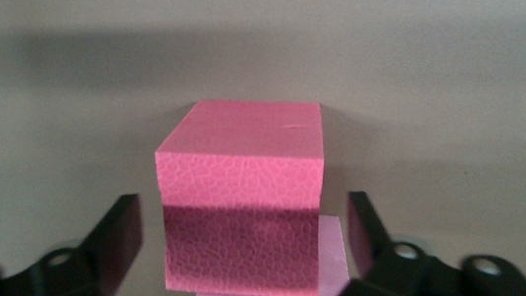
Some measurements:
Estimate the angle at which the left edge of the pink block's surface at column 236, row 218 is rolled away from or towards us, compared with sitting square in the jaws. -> Away by 7 degrees.
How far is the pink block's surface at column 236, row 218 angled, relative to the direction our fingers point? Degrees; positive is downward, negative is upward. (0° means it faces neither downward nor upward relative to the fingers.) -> 5
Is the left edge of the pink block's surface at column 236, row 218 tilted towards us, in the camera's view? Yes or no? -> No.
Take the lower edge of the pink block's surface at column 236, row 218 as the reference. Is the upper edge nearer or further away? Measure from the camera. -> Nearer.
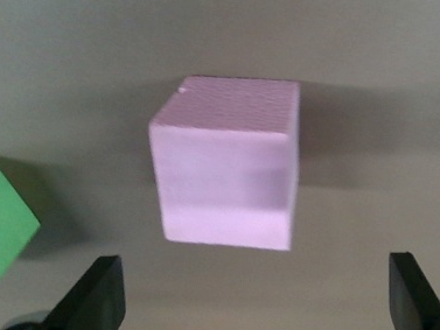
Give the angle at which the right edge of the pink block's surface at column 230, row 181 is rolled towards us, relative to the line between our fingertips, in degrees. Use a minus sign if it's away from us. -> 7
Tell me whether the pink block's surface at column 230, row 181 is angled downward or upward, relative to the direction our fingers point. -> Down.
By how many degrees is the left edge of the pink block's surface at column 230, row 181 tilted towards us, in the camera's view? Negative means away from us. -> -15
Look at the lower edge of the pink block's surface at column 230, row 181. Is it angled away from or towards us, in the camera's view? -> Away.
